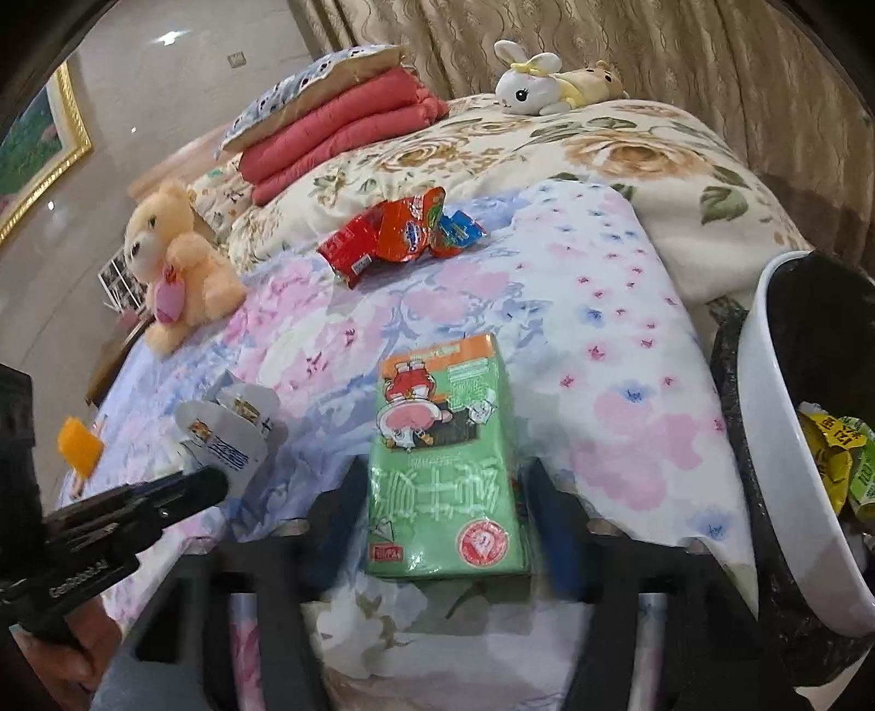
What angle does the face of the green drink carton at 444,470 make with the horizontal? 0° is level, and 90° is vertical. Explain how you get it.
Normal (right, down, forward): [-0.34, -0.61, -0.72]
Up: [-0.32, -0.68, -0.66]
Result: 5°

